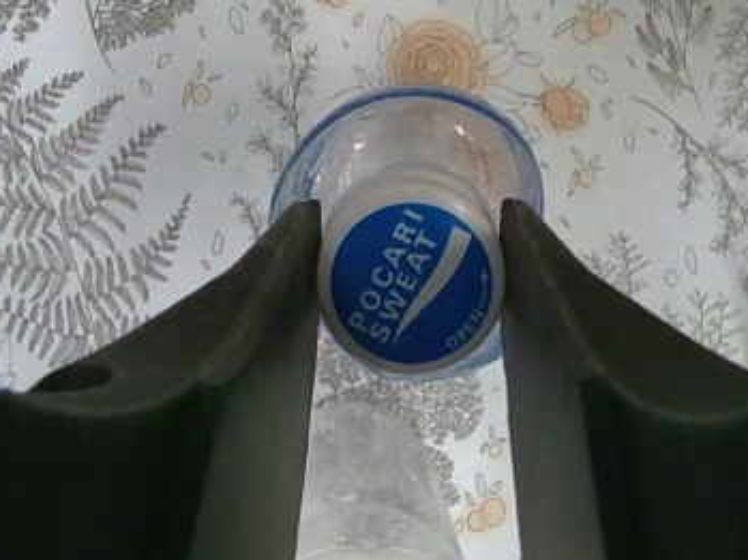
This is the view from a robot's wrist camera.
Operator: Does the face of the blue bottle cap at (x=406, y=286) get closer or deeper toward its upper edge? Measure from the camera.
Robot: Closer.
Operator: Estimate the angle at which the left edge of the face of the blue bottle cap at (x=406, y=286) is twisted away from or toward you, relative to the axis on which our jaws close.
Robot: Toward by 1°.
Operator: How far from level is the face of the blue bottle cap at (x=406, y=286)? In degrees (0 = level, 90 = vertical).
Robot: 9°.
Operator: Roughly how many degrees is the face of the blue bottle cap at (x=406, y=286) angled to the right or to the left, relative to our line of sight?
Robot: 0°.
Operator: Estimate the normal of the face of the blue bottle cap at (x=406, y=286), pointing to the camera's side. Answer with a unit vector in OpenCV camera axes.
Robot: (-0.04, 0.26, -0.96)
